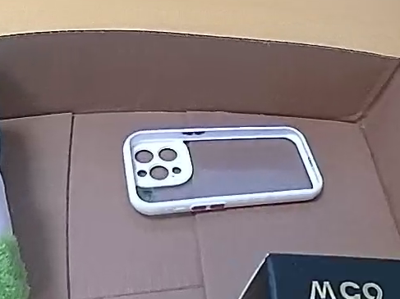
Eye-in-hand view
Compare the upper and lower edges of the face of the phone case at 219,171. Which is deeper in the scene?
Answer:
upper
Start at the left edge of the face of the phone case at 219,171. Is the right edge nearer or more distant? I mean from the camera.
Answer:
more distant
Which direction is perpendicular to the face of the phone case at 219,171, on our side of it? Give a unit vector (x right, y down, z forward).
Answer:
x=0.19, y=-0.67, z=-0.72
